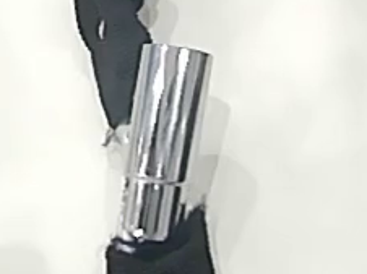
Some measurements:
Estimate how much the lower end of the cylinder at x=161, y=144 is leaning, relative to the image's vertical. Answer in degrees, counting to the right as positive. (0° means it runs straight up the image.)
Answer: -8
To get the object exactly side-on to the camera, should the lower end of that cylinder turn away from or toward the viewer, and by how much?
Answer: turn it 1 degree toward the viewer
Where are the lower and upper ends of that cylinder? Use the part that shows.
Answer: x=148, y=245 and x=175, y=45
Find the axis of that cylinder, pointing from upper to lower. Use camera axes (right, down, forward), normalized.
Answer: [-0.14, 0.99, 0.00]
